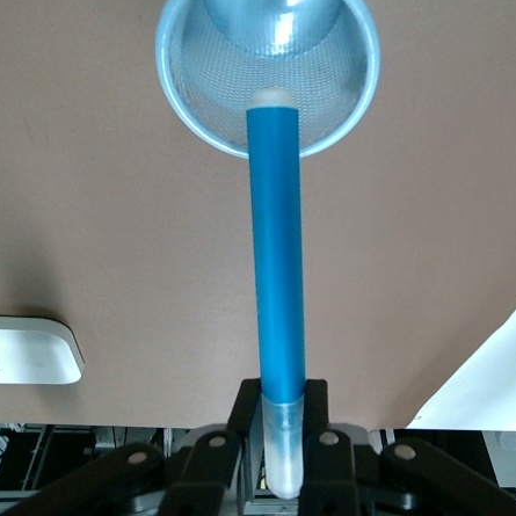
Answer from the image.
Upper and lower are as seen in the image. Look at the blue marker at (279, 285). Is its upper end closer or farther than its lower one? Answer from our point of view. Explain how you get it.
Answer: Ends: upper (273, 89); lower (285, 498)
Axis, lower to upper (right, down, forward): [-0.04, -0.97, -0.26]
Result: Closer
